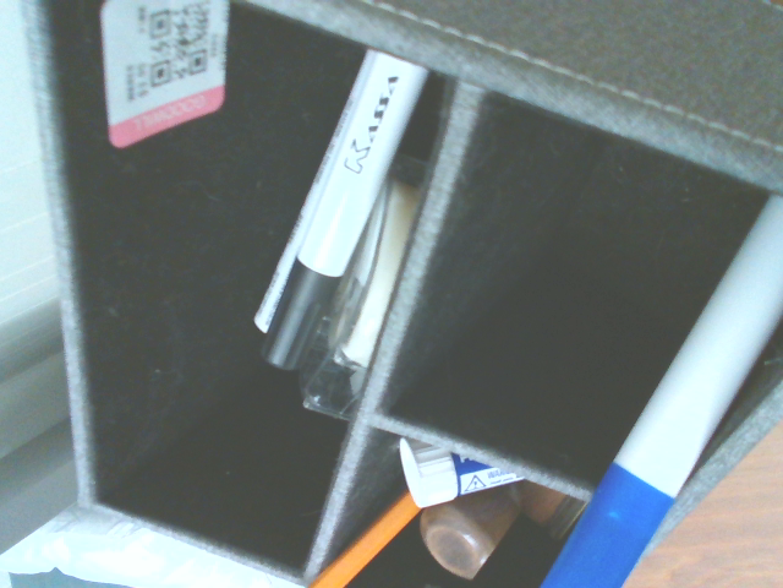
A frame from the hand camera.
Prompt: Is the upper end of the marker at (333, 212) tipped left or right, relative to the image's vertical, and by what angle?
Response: 23 degrees right

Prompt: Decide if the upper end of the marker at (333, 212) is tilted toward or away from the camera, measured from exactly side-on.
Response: toward

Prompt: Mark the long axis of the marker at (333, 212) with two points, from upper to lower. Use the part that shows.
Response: (399, 57) and (268, 362)

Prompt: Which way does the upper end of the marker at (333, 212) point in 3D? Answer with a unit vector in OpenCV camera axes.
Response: x=0.40, y=-0.81, z=-0.42

